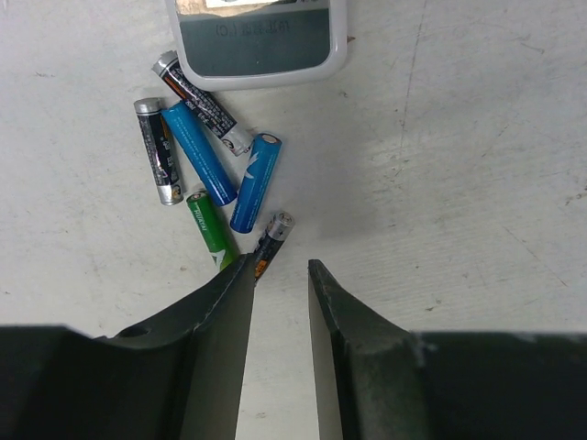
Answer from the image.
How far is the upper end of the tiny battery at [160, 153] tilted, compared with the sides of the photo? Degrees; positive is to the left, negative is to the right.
16
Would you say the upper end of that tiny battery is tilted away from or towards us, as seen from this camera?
towards
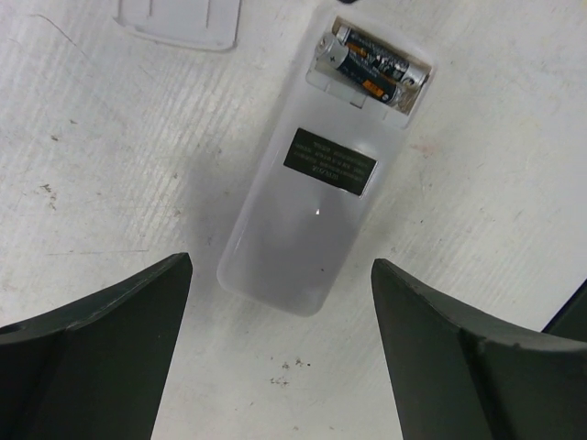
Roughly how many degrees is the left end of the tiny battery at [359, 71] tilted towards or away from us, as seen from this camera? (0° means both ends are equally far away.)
towards by 12 degrees
